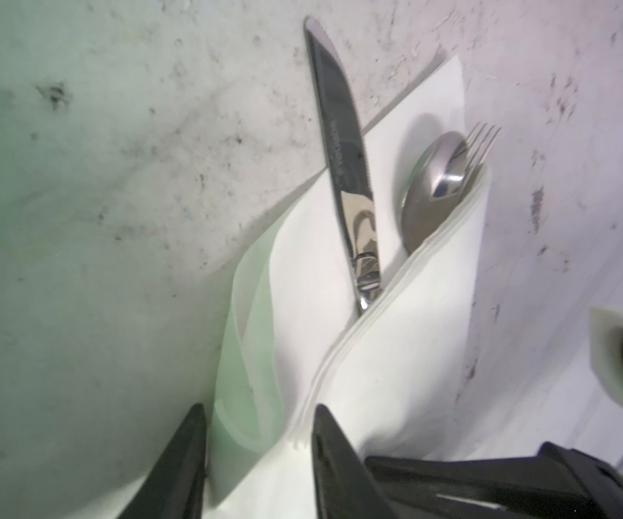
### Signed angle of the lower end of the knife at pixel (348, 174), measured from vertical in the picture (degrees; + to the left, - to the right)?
-11

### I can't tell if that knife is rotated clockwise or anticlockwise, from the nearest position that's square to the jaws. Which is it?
anticlockwise

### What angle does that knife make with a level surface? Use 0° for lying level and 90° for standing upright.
3°

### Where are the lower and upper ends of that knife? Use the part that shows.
(375, 311) and (316, 14)

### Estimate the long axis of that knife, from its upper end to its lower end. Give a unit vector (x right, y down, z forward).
x=0.23, y=0.94, z=0.26

